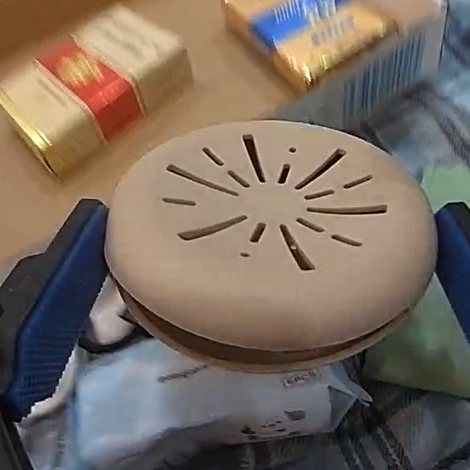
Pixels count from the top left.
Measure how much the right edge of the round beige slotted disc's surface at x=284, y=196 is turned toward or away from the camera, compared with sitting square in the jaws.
away from the camera by 2°
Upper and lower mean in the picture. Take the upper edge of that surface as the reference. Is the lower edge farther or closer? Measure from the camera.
closer
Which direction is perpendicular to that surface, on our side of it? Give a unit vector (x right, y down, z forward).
[0.00, -0.72, -0.70]
